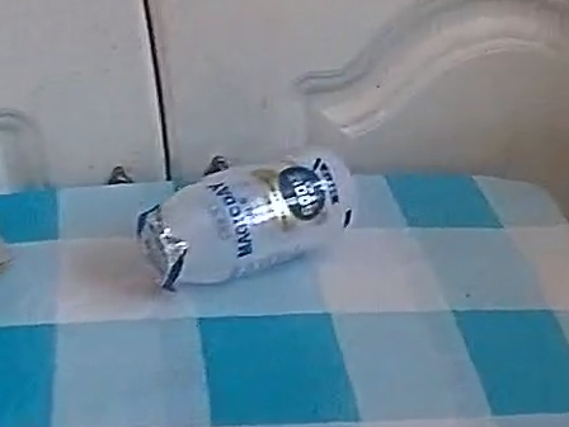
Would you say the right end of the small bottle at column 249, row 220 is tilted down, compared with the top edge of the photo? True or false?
false
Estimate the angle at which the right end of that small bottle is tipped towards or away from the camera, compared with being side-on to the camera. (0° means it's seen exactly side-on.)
26 degrees away from the camera
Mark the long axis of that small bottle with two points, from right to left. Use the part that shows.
column 355, row 192 and column 141, row 249
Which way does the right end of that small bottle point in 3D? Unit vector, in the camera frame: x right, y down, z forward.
x=0.85, y=-0.23, z=0.48
